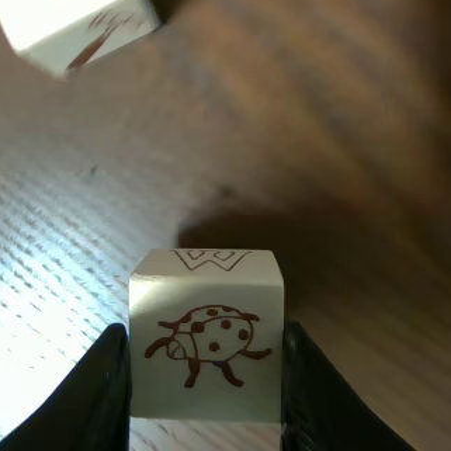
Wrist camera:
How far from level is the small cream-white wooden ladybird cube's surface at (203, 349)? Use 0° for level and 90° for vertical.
3 deg
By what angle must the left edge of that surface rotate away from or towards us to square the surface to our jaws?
Turn it 3 deg towards us
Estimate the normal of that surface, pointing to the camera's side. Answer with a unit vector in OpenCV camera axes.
(0.01, 0.06, -1.00)
